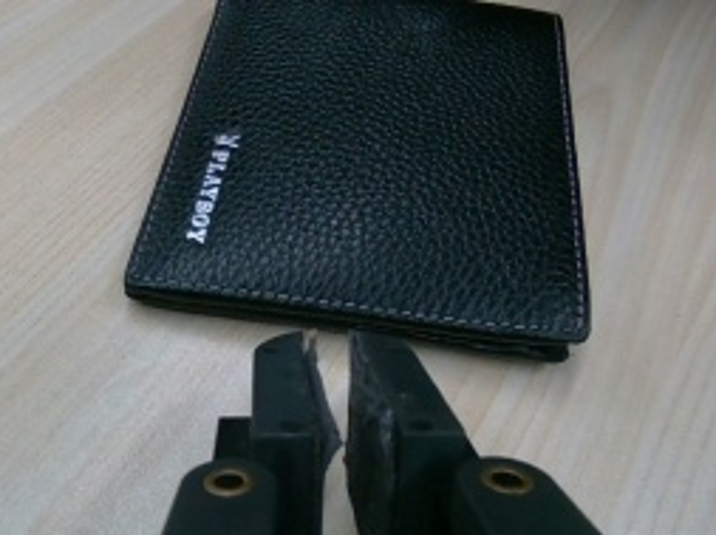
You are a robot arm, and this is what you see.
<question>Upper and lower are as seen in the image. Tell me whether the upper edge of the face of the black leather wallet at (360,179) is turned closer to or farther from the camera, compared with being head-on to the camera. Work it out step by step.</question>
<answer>Normal (right, down, forward): (0.12, -0.61, -0.78)
Result: farther from the camera</answer>
